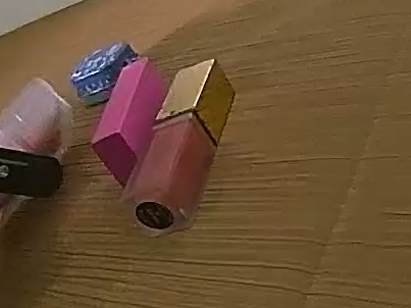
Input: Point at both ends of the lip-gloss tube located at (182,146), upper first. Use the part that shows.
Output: (217,61) and (151,232)
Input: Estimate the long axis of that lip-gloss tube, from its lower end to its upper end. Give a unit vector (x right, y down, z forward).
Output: [0.27, -0.77, 0.58]
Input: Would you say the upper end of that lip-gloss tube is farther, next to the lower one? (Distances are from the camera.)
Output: Yes.
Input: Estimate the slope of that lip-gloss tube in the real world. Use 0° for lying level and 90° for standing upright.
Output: 6°.
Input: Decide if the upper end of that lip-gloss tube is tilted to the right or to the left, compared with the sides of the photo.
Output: To the right.
